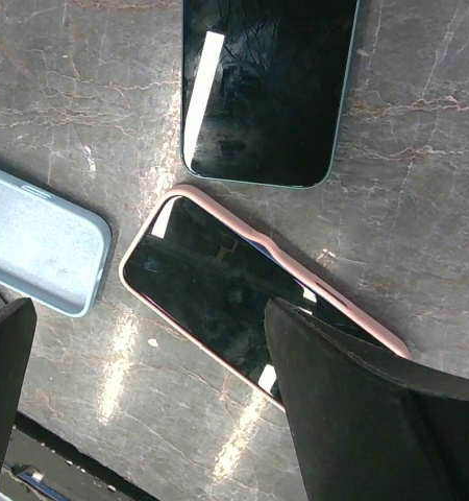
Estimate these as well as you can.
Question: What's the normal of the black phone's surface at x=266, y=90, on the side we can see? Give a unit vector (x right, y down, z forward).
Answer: [-0.25, 0.38, -0.89]

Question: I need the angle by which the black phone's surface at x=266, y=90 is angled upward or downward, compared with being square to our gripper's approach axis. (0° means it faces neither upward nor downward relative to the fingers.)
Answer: up by 25 degrees

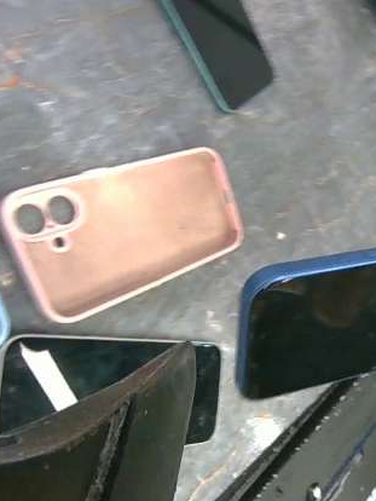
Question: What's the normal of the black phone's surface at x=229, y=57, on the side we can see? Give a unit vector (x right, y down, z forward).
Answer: [0.57, -0.08, -0.82]

